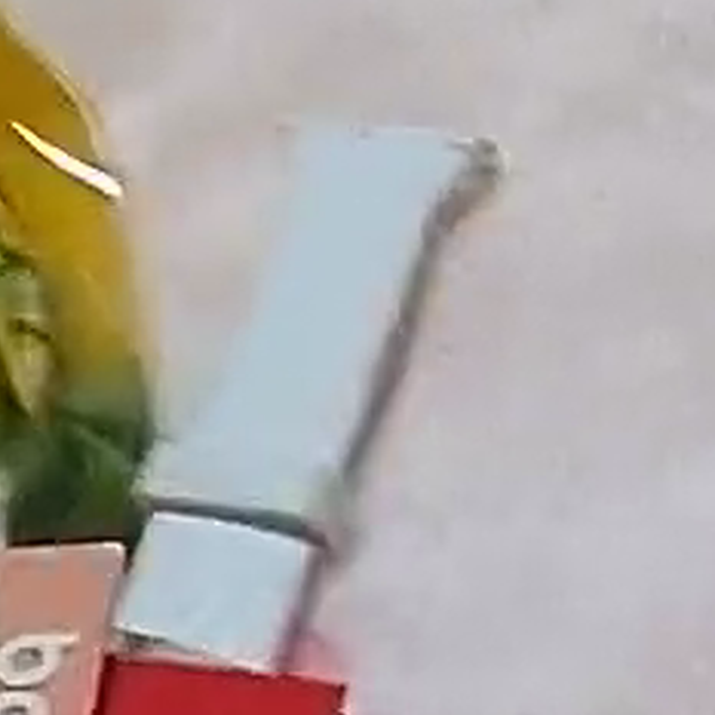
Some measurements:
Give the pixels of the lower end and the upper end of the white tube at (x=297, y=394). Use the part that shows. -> (x=181, y=681) and (x=407, y=110)
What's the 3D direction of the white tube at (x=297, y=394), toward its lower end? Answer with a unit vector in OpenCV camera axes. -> x=-0.28, y=0.69, z=-0.66
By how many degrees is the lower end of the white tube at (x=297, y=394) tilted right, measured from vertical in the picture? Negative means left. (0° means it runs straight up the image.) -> -22
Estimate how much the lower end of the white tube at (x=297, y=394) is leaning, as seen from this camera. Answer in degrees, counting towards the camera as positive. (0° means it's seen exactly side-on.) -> 41
